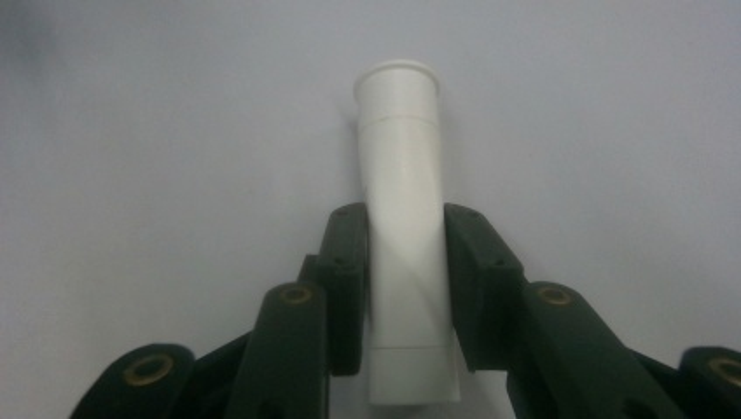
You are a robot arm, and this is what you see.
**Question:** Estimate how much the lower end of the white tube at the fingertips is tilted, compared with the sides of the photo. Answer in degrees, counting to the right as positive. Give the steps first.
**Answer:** Ends: lower column 416, row 404; upper column 391, row 61
Result: 4

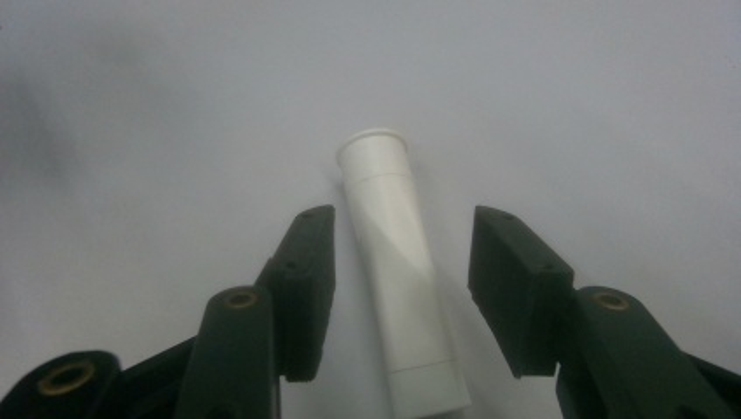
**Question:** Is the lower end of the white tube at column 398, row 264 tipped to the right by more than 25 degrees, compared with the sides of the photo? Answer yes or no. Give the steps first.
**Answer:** Ends: lower column 435, row 413; upper column 365, row 131
Result: no

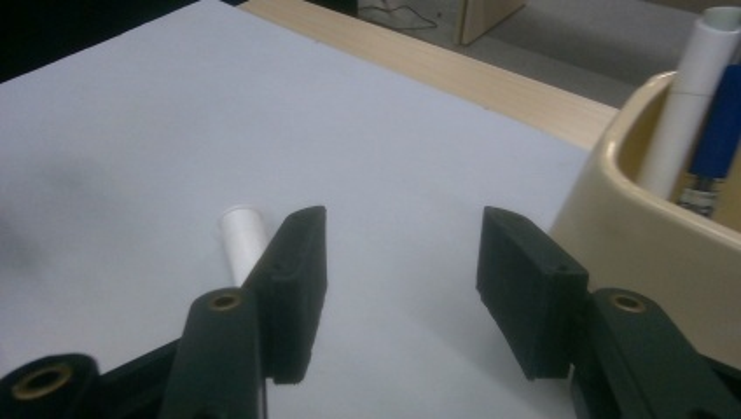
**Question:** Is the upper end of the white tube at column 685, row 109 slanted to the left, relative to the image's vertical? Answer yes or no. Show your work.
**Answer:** Ends: upper column 724, row 7; lower column 653, row 196
Result: no

